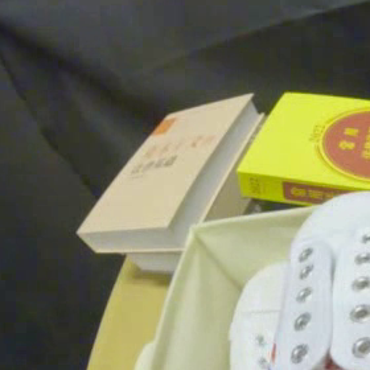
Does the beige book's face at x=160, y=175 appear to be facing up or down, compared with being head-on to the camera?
Up
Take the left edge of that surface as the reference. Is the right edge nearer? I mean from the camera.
Yes
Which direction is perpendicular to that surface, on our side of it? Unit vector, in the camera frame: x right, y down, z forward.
x=-0.50, y=-0.73, z=-0.46
